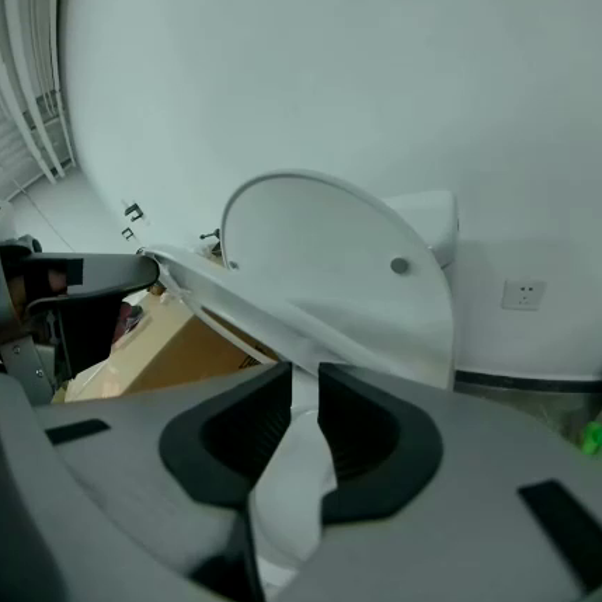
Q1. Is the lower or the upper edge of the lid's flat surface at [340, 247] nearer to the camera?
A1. The upper edge.

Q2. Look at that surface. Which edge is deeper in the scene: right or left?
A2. The left edge.

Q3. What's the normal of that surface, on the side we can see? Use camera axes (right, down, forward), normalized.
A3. (-0.59, 0.64, -0.50)

